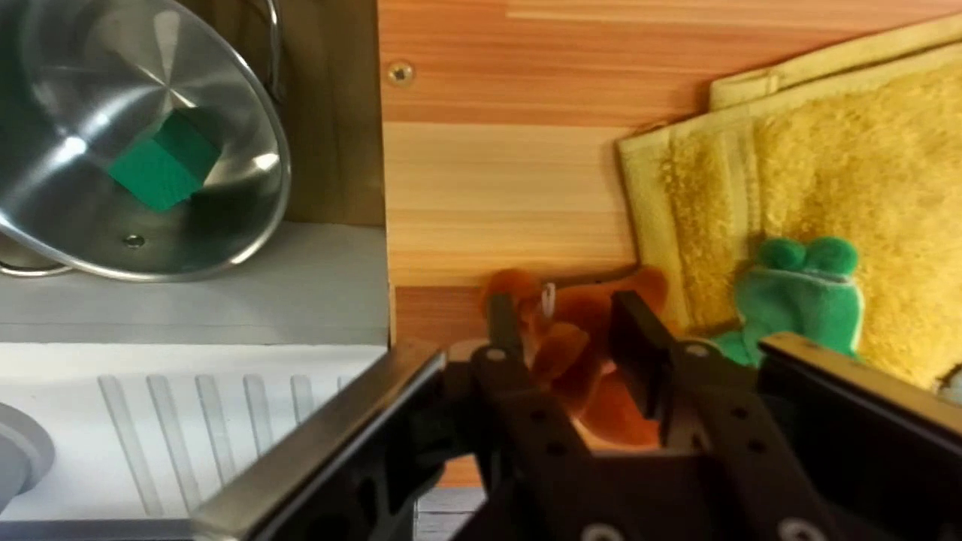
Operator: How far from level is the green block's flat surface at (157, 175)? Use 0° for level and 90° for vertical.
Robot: 7°
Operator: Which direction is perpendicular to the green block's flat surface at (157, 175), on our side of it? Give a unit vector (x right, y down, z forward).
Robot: (0.00, 0.58, -0.81)
